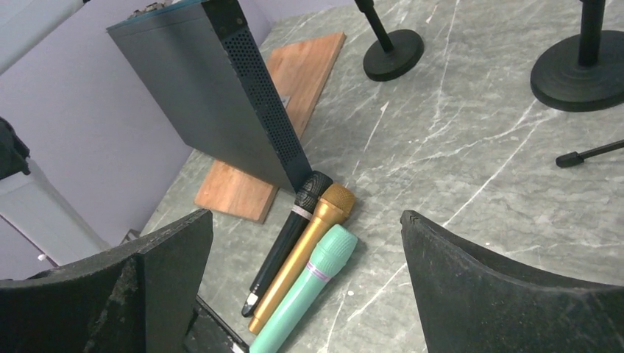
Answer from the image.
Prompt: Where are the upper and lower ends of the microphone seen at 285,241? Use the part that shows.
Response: 322,173 and 244,316

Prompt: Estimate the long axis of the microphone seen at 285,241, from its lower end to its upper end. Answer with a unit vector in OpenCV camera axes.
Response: (0.48, -0.87, 0.12)

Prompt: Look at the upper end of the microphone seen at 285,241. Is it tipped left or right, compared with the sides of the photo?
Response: right

